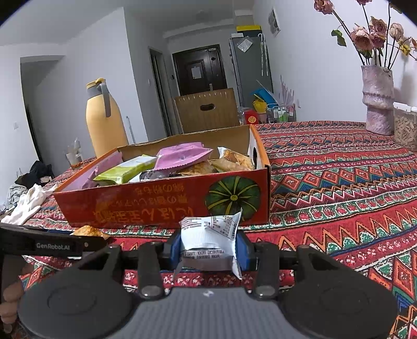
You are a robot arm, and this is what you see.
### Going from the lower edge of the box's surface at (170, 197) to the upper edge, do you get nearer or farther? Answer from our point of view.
Nearer

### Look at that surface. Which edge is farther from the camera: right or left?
Left

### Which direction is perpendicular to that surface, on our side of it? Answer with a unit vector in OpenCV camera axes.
(-0.12, 0.44, -0.89)

